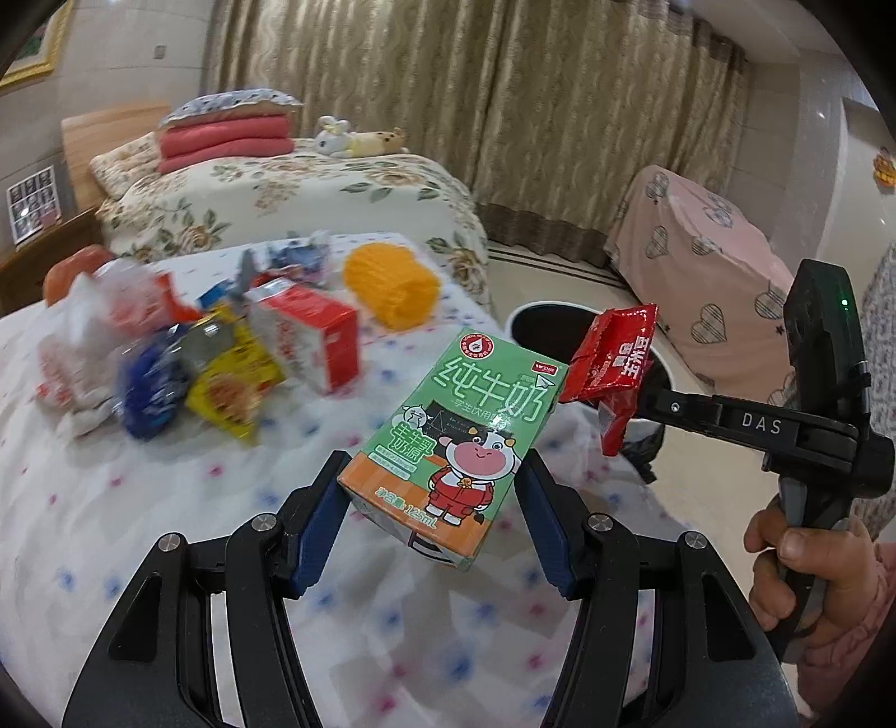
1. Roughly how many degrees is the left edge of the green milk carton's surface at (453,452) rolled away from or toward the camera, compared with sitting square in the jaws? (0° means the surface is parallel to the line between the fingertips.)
Away by 4 deg.
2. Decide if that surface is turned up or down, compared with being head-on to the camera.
Up.
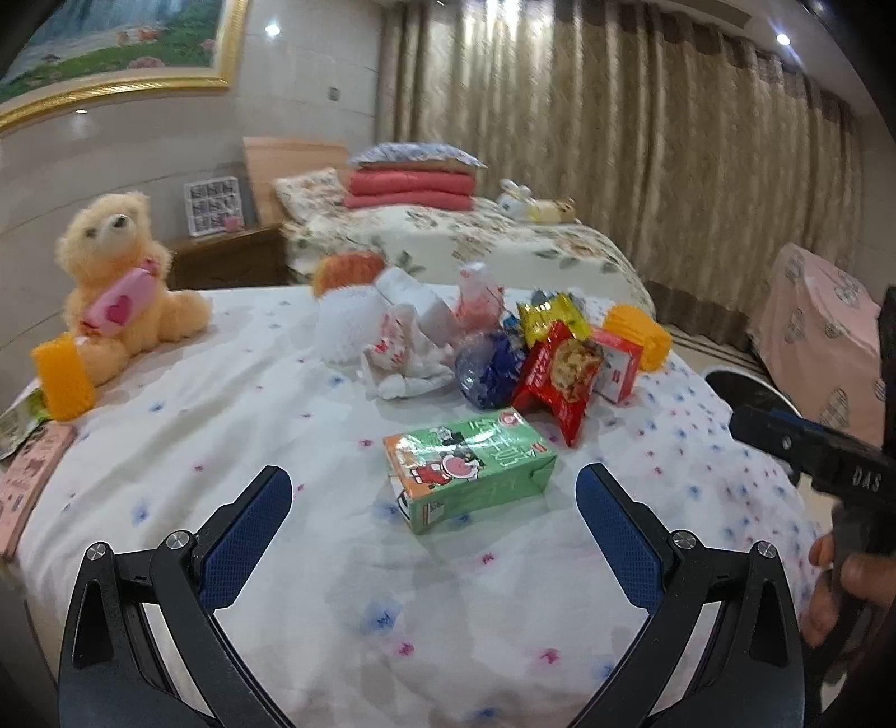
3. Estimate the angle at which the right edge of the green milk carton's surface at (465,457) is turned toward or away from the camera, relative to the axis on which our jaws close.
Away by 1 deg.
